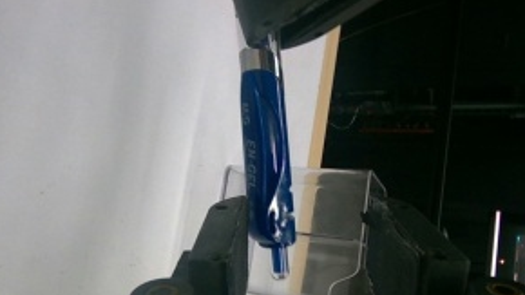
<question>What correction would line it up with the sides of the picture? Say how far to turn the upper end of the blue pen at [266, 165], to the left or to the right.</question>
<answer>Turn it right by 5°</answer>
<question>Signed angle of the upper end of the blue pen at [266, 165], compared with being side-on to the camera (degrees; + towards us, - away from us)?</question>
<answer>5</answer>
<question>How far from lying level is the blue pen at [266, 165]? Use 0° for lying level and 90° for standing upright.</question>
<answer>5°</answer>
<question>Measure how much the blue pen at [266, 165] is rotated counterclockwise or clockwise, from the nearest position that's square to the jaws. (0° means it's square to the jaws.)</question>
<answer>CCW by 5°</answer>
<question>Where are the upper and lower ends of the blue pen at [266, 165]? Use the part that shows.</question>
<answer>[255, 47] and [276, 278]</answer>
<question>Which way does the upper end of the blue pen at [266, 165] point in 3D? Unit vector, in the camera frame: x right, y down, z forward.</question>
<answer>x=-0.09, y=-1.00, z=-0.03</answer>
